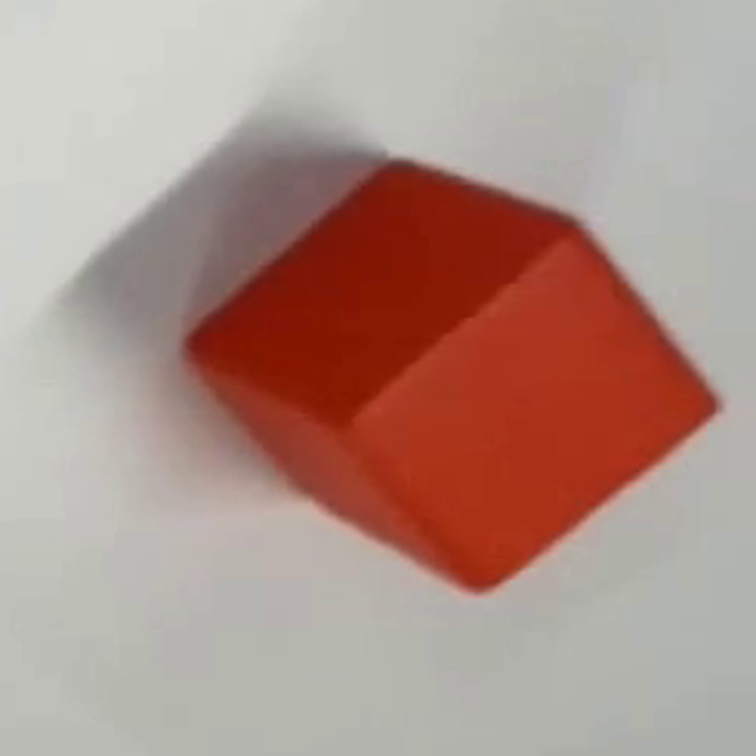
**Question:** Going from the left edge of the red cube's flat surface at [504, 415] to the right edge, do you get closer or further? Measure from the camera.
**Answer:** Further

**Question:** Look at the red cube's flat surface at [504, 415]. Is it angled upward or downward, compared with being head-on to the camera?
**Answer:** Down

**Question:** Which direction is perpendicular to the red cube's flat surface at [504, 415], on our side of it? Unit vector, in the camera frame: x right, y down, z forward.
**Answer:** [0.51, 0.34, -0.79]

